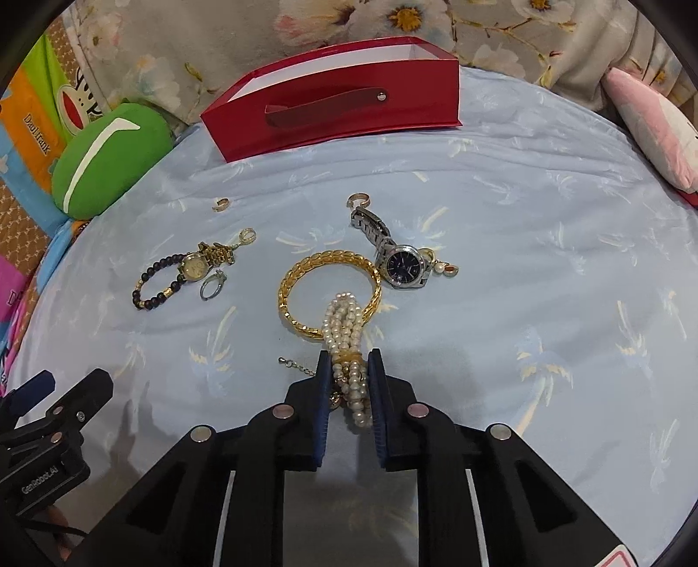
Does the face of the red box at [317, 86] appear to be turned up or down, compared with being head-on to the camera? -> down
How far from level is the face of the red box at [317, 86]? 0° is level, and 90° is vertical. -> 82 deg
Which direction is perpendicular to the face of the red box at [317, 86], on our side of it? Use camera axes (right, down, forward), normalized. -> [0.01, 0.86, -0.51]
